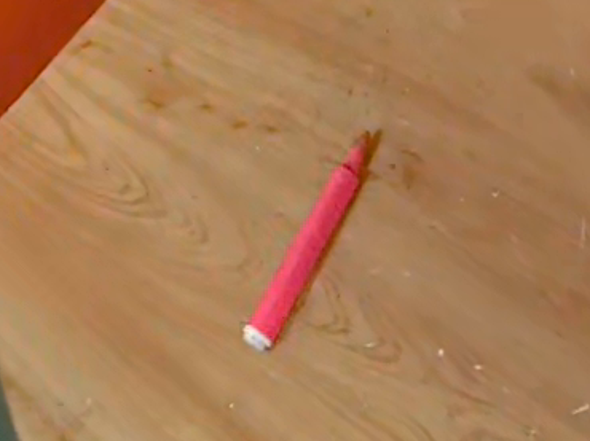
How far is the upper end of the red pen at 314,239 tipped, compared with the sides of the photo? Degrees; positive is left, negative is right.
-29
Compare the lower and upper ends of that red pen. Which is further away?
Upper.
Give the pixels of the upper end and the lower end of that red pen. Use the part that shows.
373,133 and 255,346
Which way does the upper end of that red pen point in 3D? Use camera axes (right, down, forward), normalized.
x=0.49, y=-0.81, z=0.33
